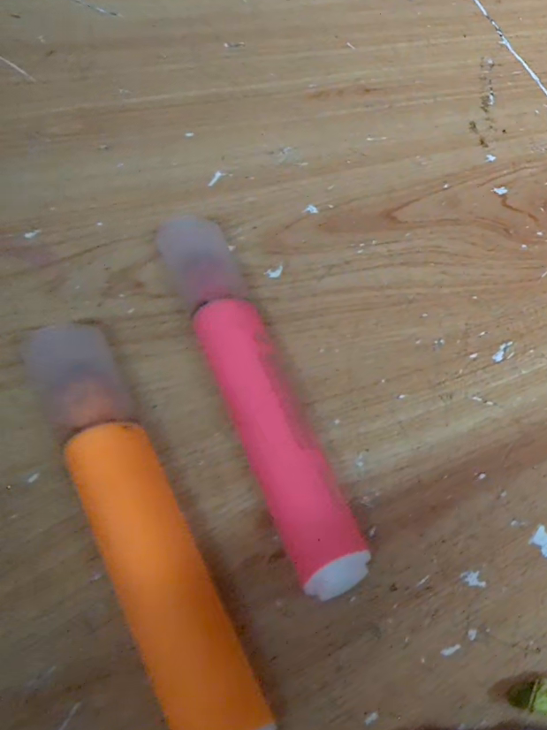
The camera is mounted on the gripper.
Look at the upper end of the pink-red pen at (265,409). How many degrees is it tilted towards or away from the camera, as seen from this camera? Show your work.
Ends: upper (179,217); lower (346,590)
Axis, lower to upper (right, down, forward): (-0.32, -0.79, 0.52)
Result: 30° away from the camera

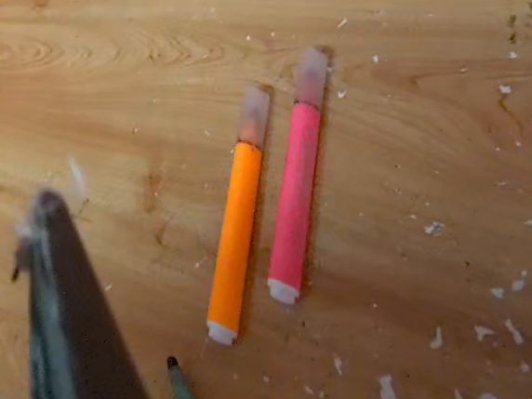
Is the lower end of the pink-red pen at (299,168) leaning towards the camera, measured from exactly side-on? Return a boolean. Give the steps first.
Ends: lower (283,302); upper (314,47)
Axis, upper to lower (right, down, forward): (-0.22, 0.92, -0.33)
Result: True

